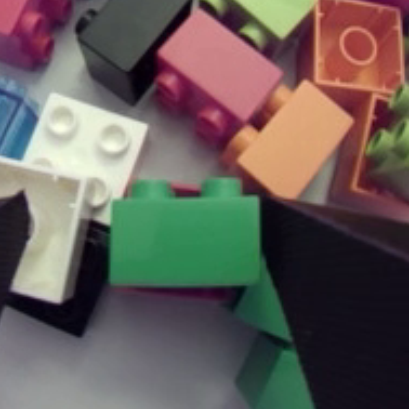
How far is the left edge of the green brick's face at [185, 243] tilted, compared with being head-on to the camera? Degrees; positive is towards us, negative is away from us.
-2
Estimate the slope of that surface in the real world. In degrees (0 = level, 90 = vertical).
6 degrees.
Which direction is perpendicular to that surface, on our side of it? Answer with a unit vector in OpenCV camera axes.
[0.00, -0.06, -1.00]
